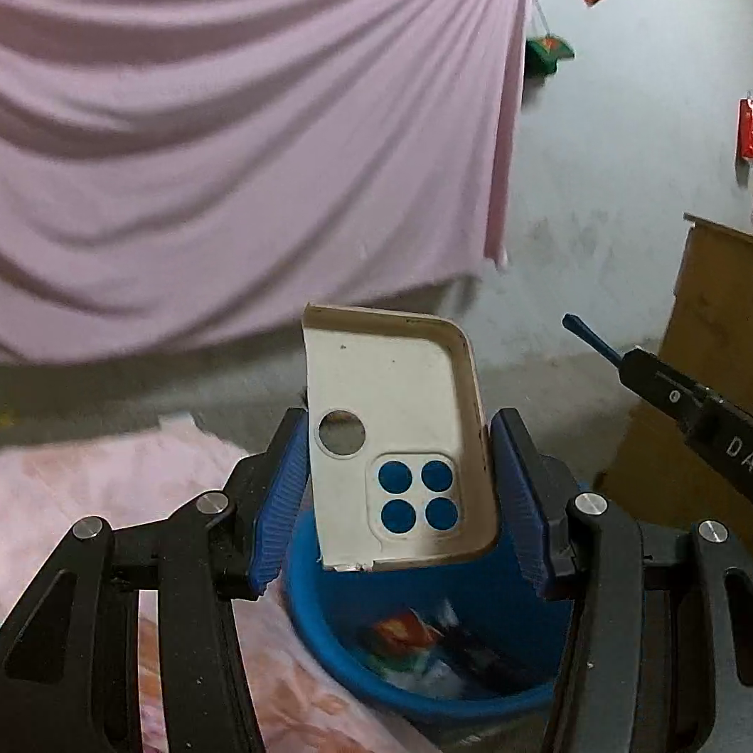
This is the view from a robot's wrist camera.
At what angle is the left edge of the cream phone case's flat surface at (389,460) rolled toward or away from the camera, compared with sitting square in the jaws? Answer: toward by 7 deg
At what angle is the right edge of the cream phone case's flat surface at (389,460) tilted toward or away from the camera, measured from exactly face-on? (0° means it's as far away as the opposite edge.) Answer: away by 7 deg
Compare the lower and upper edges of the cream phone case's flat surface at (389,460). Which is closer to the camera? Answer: lower
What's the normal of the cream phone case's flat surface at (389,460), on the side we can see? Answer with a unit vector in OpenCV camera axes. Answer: (0.10, -0.41, -0.91)
